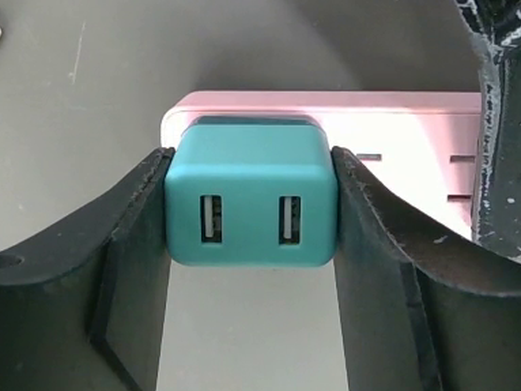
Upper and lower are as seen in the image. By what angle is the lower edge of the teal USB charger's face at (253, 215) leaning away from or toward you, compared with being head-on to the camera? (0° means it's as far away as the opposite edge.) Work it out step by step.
Normal (right, down, forward): x=-0.02, y=0.40, z=-0.92
Result: 26° away
